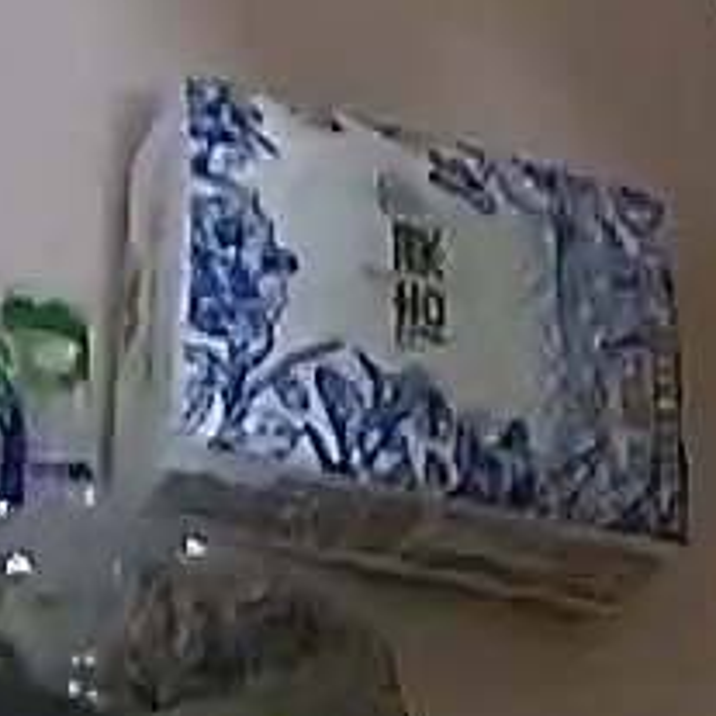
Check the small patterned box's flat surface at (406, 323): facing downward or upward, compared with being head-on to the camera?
up
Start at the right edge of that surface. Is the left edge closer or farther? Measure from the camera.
closer
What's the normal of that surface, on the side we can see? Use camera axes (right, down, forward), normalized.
(0.45, -0.50, -0.74)
